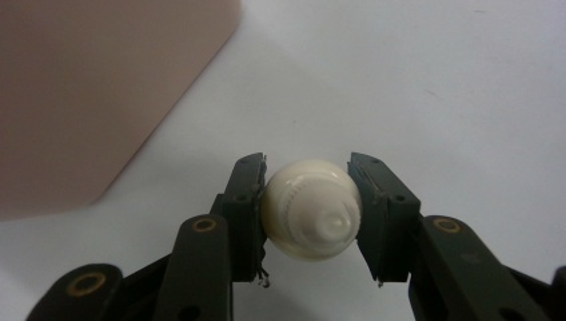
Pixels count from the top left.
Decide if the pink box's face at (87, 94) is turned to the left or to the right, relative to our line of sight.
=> To the right
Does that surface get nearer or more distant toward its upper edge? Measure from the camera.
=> Nearer
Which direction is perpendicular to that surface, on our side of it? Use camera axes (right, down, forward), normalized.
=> x=0.78, y=0.63, z=0.00
